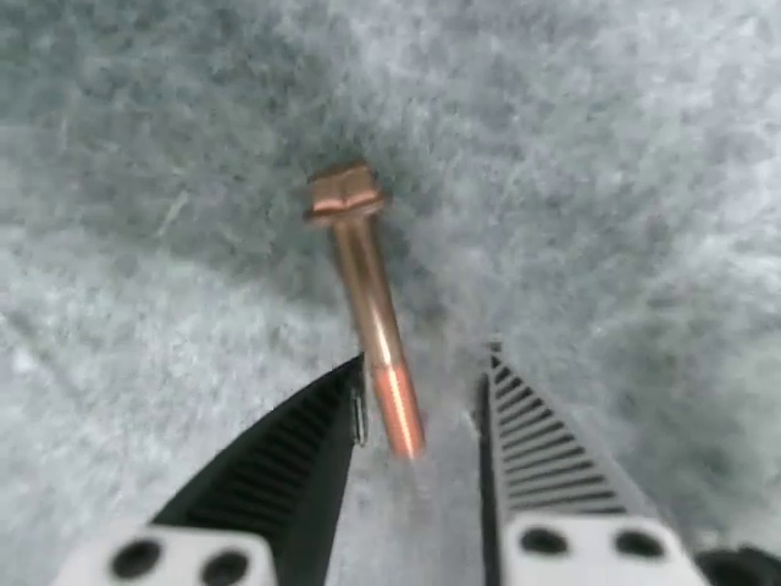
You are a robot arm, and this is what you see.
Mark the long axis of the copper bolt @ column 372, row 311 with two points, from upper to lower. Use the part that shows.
column 332, row 167 and column 413, row 457

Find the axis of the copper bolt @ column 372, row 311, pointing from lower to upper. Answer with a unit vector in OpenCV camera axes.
(-0.25, -0.93, -0.27)

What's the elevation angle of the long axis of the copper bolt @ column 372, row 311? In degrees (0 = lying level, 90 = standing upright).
1 degree

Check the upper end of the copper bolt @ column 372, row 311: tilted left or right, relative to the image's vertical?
Left

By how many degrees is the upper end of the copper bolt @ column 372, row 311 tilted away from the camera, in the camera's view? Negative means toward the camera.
-18

